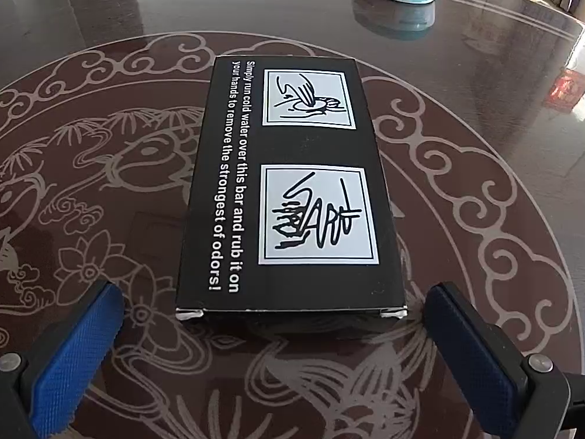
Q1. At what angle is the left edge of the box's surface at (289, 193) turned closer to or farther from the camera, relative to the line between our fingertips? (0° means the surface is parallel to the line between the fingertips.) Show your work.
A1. Normal (right, down, forward): [0.04, -0.49, -0.87]
Line between the fingertips: [1.00, 0.00, 0.06]
Result: 0 deg.

